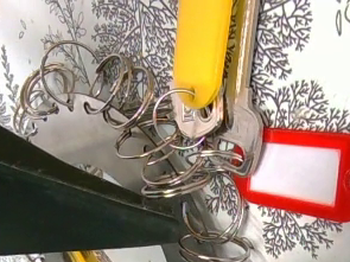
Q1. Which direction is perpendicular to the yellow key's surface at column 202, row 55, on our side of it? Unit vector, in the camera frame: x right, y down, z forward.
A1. [-0.70, 0.05, -0.71]

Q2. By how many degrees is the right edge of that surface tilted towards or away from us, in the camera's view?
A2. 41 deg towards

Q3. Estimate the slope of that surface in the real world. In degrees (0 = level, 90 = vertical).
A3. 7 deg

